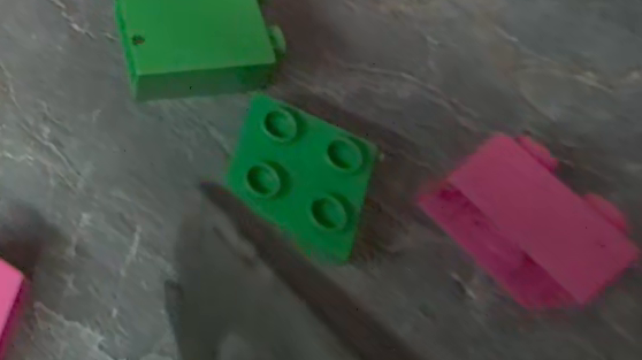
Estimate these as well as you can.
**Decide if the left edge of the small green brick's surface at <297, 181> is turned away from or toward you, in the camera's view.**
toward me

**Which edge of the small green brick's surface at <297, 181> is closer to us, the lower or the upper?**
the lower edge

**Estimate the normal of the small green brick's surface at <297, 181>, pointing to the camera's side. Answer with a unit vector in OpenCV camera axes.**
(0.25, -0.17, -0.95)

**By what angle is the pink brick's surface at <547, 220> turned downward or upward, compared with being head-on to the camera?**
11° upward

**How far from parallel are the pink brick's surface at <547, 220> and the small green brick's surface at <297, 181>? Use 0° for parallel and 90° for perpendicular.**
4°

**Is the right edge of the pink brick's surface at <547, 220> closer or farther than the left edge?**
farther

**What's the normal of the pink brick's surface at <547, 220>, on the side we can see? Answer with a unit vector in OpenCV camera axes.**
(0.19, -0.18, -0.97)

